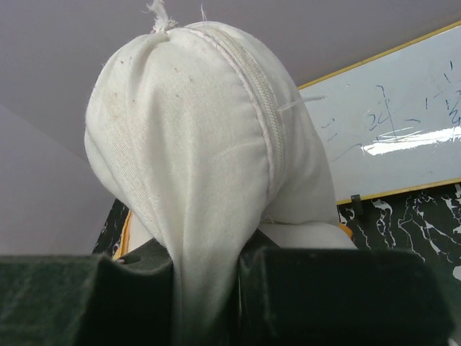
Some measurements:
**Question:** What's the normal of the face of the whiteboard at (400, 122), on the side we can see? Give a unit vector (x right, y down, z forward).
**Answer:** [-0.52, -0.01, -0.85]

